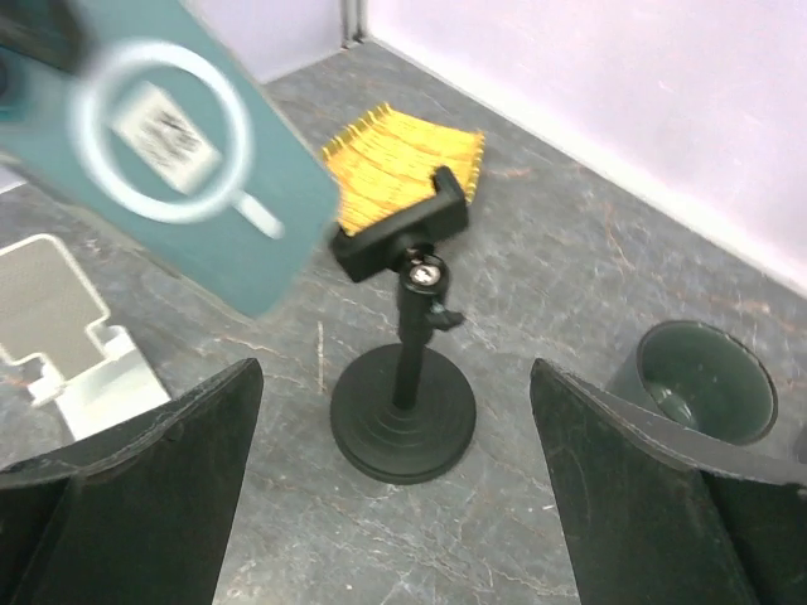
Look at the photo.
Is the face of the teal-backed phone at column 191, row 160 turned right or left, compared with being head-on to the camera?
Right.
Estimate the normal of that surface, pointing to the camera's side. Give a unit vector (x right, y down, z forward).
x=0.72, y=0.23, z=-0.65
